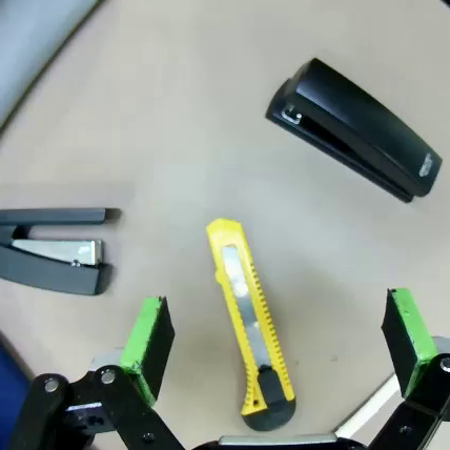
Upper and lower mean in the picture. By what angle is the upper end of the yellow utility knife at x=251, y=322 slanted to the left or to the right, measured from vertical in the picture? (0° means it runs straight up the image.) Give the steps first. Ends: upper x=223, y=218; lower x=280, y=427
Result: 15° to the left
